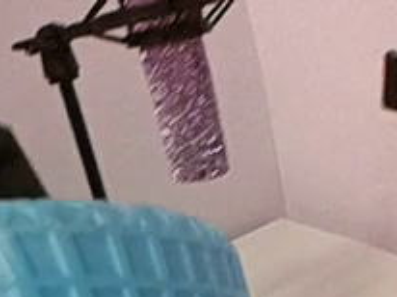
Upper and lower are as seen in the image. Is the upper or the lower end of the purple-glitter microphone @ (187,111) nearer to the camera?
The upper end.

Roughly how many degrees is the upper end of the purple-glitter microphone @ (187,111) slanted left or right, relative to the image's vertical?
Left by 14°.

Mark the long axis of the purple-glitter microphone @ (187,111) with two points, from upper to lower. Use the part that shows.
(168,42) and (203,181)

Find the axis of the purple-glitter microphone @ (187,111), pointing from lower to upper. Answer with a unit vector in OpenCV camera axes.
[-0.21, -0.96, -0.20]

